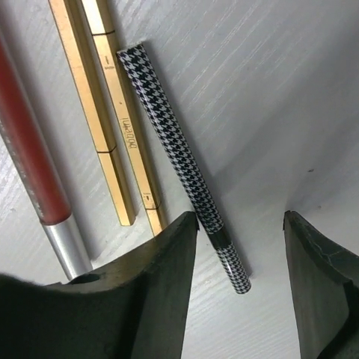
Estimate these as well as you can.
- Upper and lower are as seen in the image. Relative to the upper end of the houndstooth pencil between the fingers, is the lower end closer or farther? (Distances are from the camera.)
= farther
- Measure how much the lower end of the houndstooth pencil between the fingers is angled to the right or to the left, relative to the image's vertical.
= right by 25 degrees
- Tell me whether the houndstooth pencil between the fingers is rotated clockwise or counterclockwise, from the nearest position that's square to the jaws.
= CCW
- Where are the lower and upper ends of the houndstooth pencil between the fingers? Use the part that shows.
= (x=245, y=292) and (x=129, y=47)
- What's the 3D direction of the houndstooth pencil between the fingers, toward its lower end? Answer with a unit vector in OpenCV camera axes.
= [0.39, 0.80, 0.45]
